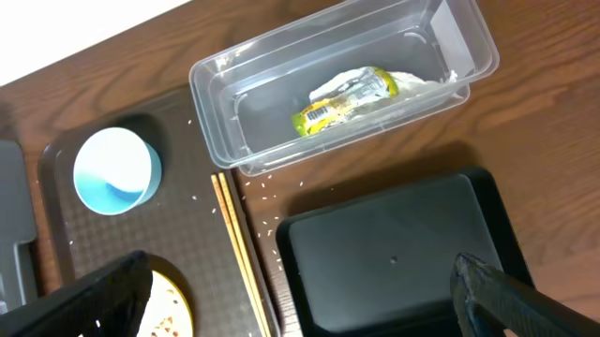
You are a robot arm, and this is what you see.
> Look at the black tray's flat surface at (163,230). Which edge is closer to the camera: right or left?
Right
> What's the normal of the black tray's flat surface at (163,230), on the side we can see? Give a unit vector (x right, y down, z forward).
(-0.13, -0.09, -0.99)
